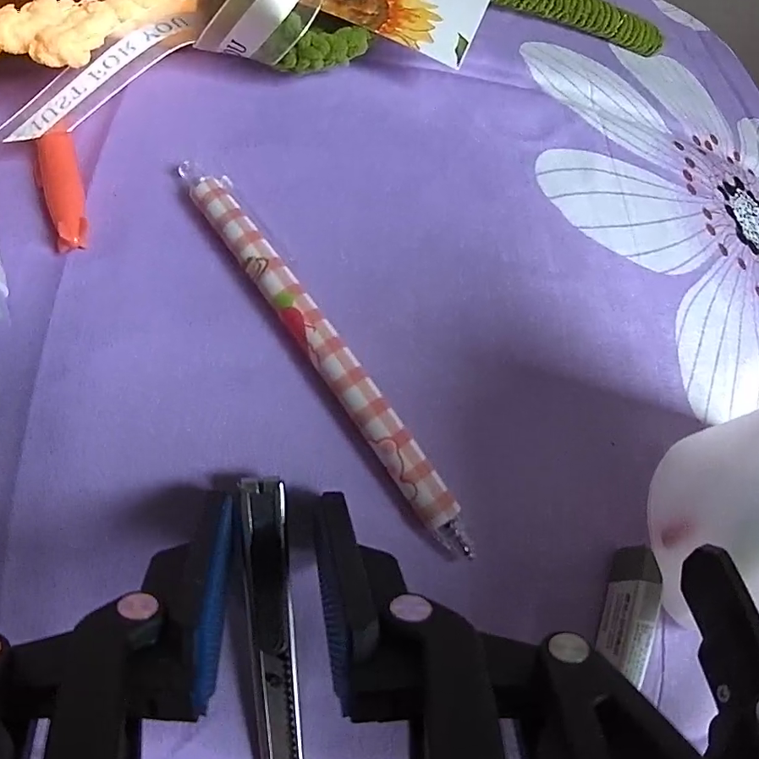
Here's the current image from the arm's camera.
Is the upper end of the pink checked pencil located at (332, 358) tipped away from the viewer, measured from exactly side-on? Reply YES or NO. YES
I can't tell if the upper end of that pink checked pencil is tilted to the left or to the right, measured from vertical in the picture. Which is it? Left.
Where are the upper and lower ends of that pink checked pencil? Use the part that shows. (184, 163) and (472, 557)
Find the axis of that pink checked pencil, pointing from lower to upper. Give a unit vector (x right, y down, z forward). x=-0.59, y=-0.80, z=0.15
